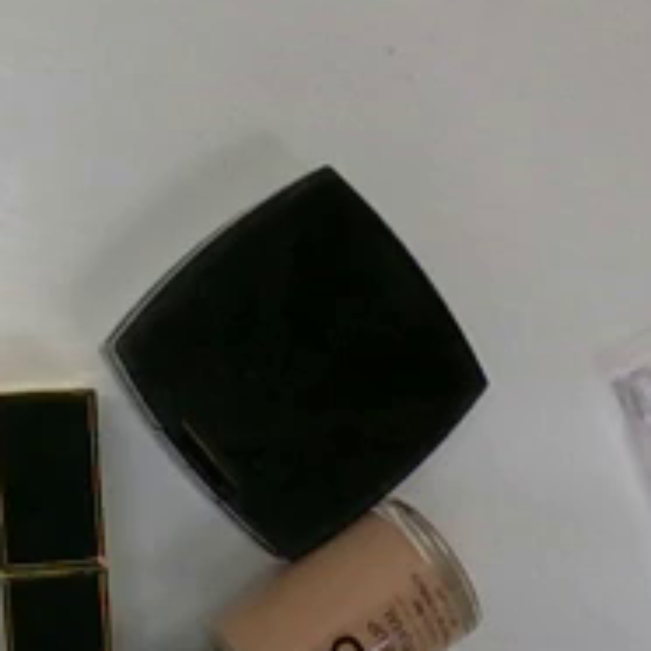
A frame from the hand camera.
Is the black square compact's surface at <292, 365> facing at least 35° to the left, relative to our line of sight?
No.
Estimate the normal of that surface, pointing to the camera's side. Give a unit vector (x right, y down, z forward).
x=0.30, y=-0.03, z=-0.95
